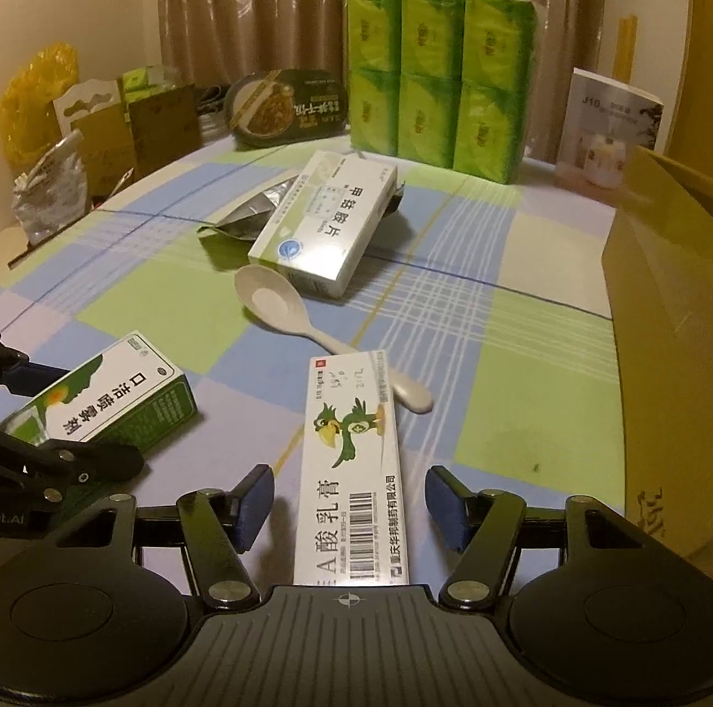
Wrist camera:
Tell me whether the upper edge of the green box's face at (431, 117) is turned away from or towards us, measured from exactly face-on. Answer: Towards.
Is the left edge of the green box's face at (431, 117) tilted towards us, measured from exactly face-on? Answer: No.
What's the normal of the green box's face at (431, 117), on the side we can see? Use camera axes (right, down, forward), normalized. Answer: (-0.51, 0.60, -0.62)
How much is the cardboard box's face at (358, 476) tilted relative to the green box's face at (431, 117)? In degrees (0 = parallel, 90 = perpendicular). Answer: 87°.
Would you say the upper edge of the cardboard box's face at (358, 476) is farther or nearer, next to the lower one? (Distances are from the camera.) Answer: Farther.
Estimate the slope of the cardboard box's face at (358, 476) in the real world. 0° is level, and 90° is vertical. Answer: 8°.
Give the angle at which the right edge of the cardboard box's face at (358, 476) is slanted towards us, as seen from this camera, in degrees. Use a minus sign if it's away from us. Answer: 7
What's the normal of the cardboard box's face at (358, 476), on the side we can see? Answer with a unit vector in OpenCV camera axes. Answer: (-0.11, -0.72, -0.68)
